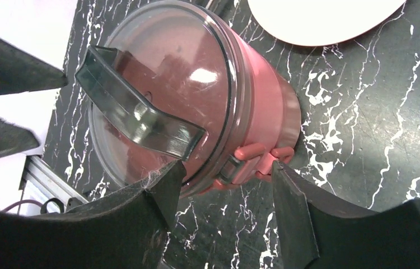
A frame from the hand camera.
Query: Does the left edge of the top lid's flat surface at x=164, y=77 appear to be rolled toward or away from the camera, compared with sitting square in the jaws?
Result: Away
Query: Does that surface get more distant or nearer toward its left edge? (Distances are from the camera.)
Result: More distant
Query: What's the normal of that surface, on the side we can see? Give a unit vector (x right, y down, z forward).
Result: [-0.55, -0.06, -0.83]
